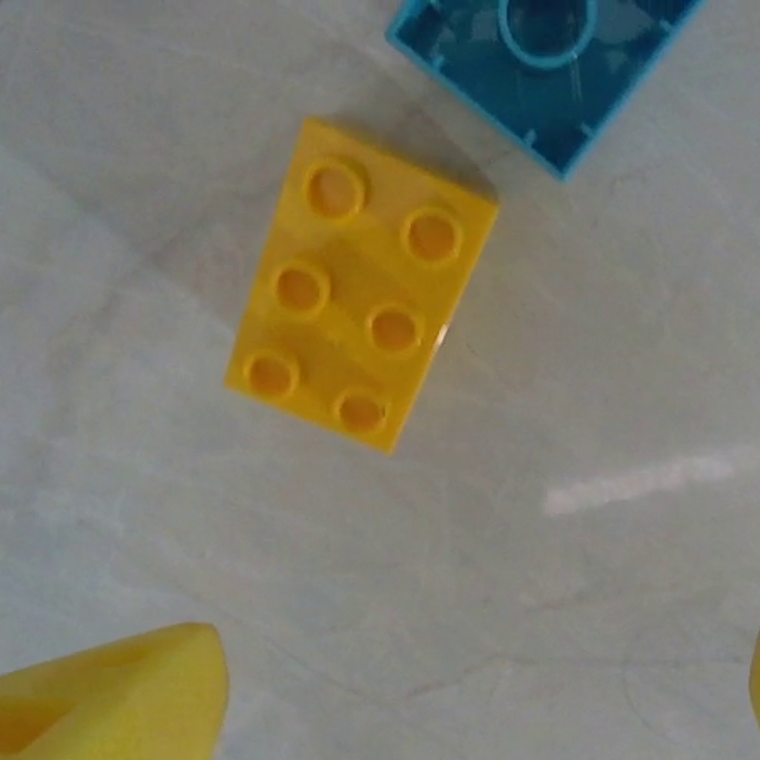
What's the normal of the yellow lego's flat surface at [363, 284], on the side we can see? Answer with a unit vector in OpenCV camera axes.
[-0.19, 0.37, -0.91]
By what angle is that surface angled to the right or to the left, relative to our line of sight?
Left by 13 deg
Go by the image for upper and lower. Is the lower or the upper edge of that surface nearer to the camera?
Upper
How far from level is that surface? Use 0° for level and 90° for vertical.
1 deg
